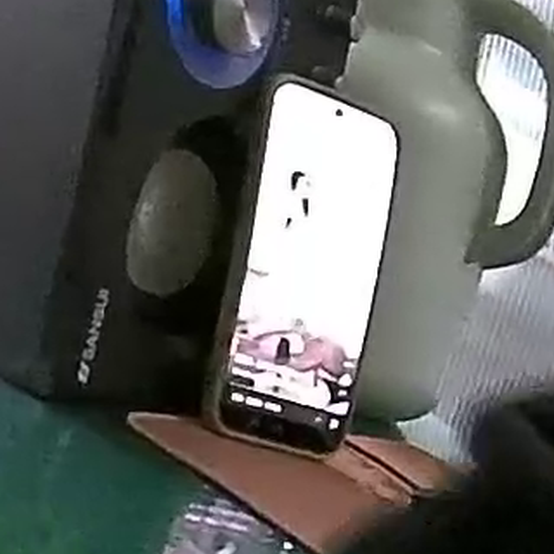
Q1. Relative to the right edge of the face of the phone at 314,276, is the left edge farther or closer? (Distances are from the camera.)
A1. Closer.

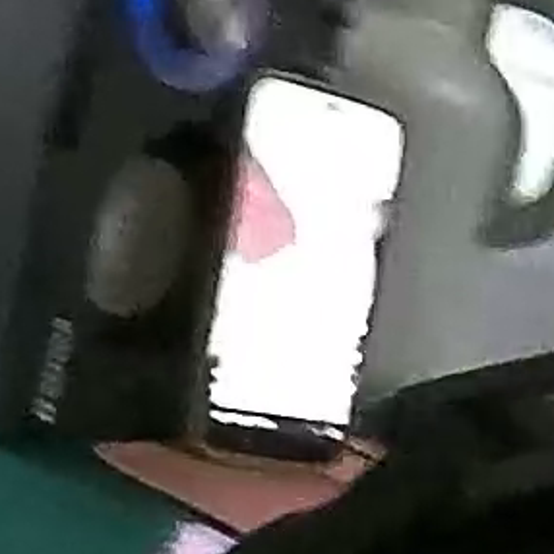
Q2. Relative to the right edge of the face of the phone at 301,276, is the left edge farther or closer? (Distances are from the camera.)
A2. Closer.

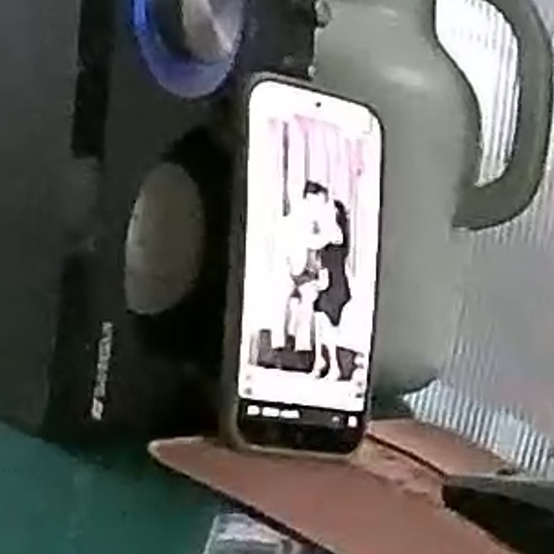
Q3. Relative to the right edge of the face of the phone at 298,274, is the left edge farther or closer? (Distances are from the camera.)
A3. Closer.

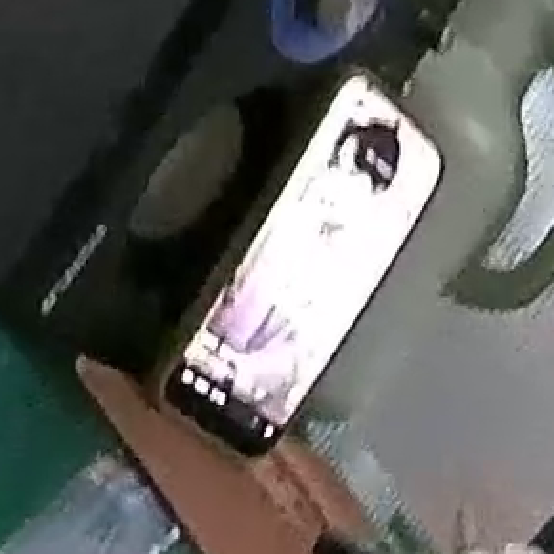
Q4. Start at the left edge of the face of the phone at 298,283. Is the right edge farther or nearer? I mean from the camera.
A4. Farther.

